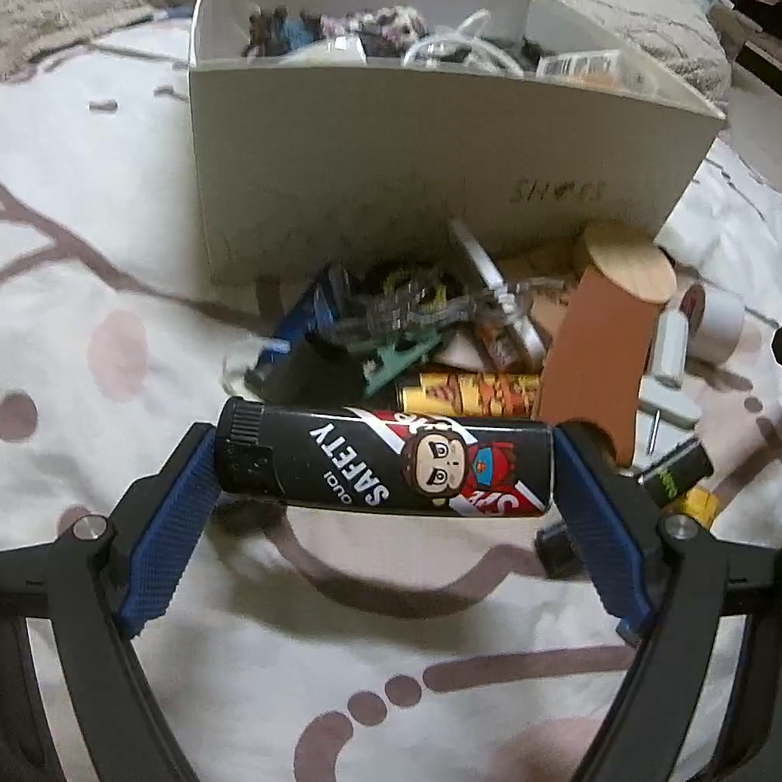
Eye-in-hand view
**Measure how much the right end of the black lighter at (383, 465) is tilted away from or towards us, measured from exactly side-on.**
0 deg

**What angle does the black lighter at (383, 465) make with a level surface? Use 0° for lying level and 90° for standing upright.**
11 deg

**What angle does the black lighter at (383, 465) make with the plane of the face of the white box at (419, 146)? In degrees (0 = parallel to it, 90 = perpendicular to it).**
19 deg

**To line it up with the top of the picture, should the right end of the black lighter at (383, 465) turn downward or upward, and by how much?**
turn it 4 deg up

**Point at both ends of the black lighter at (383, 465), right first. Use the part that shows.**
(553, 470) and (215, 445)

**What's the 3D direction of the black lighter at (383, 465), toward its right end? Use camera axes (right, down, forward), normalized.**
(1.00, 0.07, 0.01)

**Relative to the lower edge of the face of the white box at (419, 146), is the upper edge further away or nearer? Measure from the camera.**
nearer

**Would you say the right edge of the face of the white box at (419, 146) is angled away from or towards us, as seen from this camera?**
away

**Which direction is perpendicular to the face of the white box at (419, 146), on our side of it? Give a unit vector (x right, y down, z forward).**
(0.27, 0.85, -0.44)

